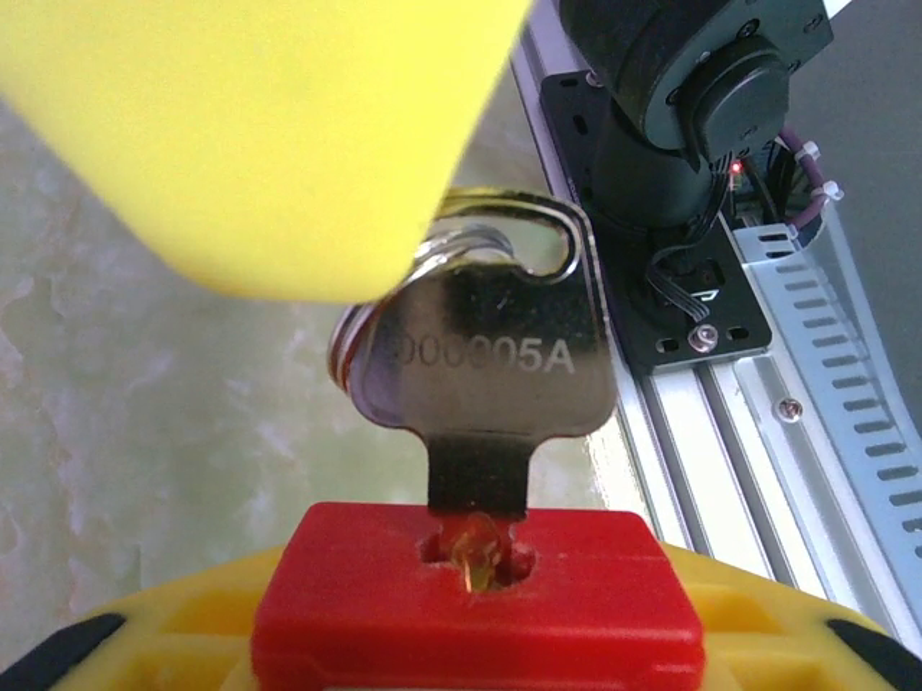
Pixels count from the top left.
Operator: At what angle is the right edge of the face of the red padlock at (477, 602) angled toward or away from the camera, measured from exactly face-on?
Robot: 2° away from the camera
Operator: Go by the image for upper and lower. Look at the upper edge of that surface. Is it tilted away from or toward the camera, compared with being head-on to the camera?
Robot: Away from the camera
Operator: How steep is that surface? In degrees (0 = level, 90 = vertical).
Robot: 50°
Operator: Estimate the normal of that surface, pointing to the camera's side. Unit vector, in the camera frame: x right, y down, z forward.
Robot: [0.01, -0.97, -0.24]
